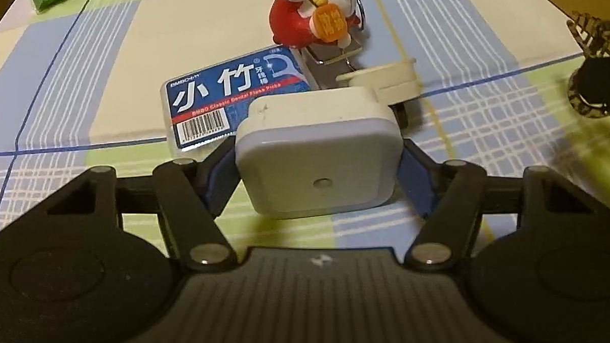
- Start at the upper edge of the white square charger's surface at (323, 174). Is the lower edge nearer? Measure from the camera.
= No.
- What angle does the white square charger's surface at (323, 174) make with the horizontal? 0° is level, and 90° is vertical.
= 85 degrees.
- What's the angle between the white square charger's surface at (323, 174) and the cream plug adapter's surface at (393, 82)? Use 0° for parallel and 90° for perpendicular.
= 61 degrees.
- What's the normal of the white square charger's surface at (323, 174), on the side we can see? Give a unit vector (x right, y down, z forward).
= x=0.07, y=0.81, z=-0.58
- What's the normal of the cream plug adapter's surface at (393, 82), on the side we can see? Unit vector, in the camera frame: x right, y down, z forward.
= x=0.22, y=-0.12, z=-0.97
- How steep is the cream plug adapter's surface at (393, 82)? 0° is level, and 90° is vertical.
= 29 degrees.
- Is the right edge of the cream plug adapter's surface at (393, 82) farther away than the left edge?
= Yes.
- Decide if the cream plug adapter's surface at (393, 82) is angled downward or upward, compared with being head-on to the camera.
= Up.
